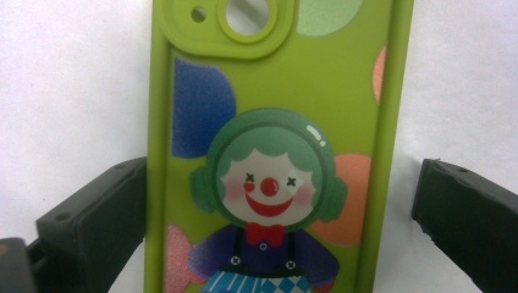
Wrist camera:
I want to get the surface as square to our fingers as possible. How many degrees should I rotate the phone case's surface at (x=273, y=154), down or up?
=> Turn it 11° down.
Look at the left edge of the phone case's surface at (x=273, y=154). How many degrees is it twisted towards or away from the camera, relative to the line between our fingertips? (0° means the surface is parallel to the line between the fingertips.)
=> 0°.
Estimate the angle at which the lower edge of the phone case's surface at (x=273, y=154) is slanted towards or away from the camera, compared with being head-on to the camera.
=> 9° away.
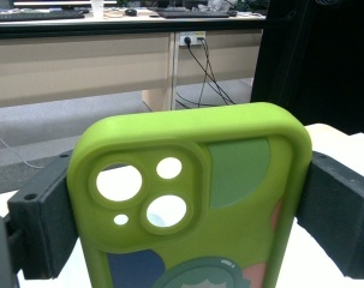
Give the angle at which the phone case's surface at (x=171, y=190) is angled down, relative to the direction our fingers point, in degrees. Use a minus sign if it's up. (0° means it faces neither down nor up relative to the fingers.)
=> 6
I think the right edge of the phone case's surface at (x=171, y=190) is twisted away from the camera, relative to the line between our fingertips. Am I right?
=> Yes.
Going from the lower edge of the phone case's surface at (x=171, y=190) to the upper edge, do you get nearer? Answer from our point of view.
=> Yes.
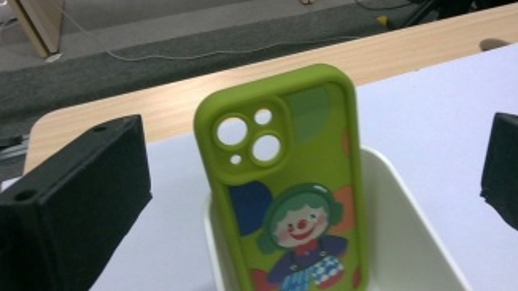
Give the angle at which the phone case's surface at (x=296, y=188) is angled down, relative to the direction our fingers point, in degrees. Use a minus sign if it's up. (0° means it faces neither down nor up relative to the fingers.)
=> 3
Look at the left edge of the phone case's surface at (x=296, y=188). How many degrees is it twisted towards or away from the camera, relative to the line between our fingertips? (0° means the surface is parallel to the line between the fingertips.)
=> 21° towards.
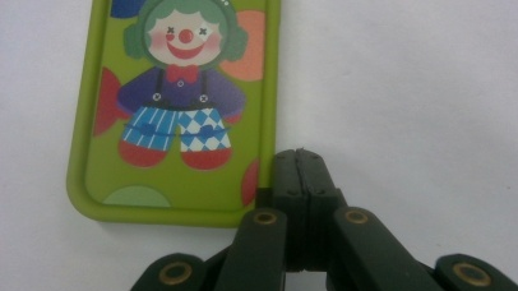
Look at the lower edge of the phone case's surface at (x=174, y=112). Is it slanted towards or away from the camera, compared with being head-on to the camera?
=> Towards.
